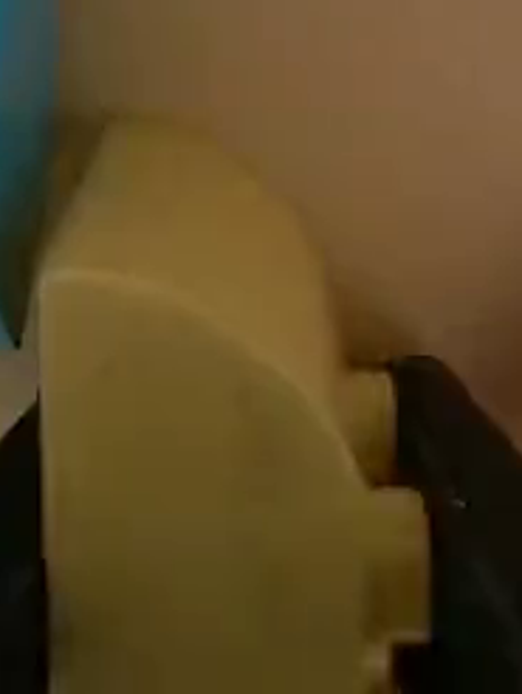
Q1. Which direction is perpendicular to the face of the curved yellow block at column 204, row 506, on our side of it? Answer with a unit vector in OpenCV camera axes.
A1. (0.04, 0.38, -0.92)

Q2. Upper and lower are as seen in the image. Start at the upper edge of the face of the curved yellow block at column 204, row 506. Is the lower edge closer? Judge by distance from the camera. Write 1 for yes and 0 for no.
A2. 0

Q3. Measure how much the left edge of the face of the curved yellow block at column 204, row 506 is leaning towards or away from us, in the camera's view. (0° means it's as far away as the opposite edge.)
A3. 0 deg.

